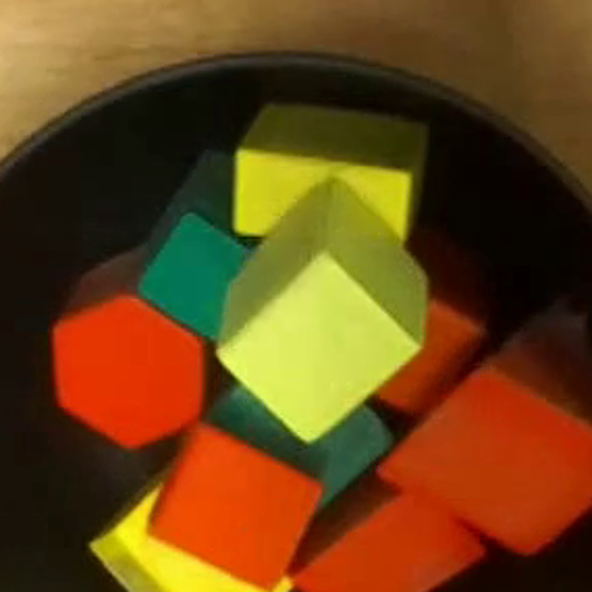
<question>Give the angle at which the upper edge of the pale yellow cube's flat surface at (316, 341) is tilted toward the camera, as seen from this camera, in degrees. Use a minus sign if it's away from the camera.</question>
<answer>25</answer>
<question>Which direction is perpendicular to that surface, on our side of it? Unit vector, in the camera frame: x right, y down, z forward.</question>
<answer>(-0.16, 0.39, -0.91)</answer>
